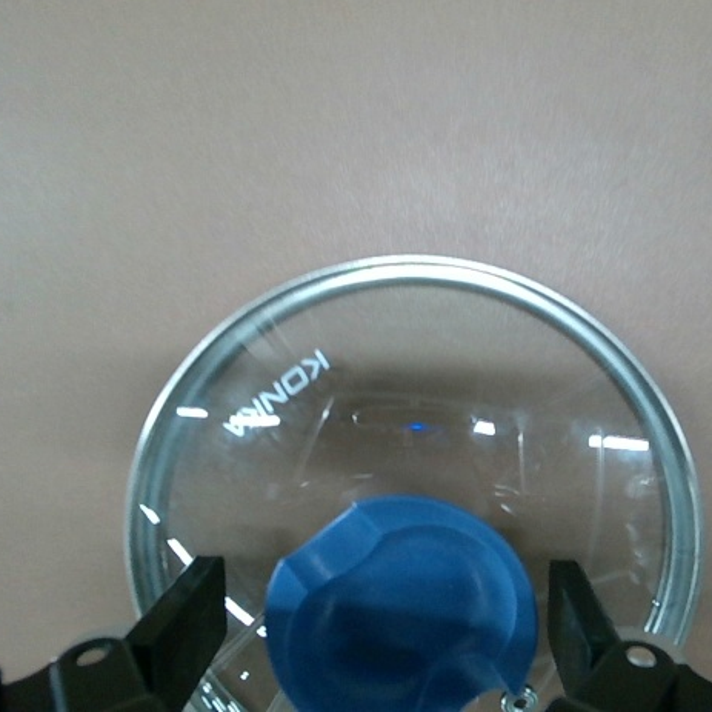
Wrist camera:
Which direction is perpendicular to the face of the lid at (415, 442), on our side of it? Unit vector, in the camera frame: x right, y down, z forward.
(-0.15, 0.06, -0.99)

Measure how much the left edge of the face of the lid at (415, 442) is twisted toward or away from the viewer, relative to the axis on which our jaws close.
2° away.

